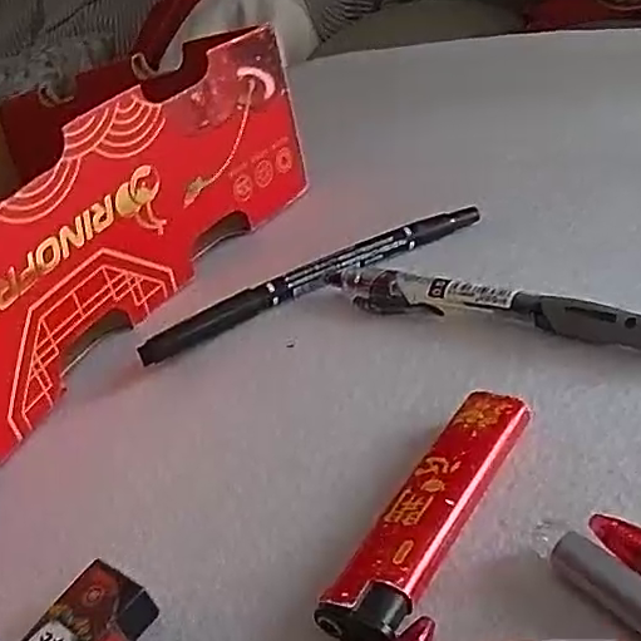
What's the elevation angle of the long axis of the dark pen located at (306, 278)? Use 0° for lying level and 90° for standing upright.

2°

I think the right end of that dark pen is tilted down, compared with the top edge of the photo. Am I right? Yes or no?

no

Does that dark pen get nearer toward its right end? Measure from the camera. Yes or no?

no

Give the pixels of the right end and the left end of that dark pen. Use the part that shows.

(479, 212) and (139, 358)

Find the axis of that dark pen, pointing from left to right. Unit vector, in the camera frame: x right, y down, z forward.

[0.89, -0.39, 0.23]

